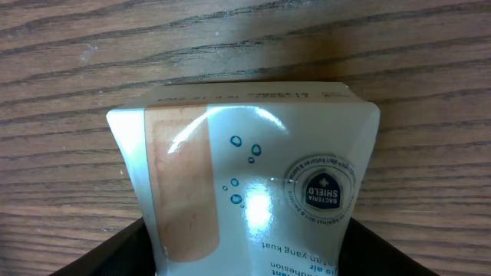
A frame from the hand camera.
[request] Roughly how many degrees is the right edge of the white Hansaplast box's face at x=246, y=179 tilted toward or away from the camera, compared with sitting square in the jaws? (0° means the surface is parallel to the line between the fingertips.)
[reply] 7 degrees toward the camera.
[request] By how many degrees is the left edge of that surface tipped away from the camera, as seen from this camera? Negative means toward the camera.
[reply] 8
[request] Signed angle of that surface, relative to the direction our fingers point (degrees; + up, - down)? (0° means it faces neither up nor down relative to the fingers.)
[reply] 7
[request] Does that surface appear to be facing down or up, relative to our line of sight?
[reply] Down.
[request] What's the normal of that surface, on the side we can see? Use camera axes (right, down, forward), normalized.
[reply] [-0.12, 0.30, -0.95]
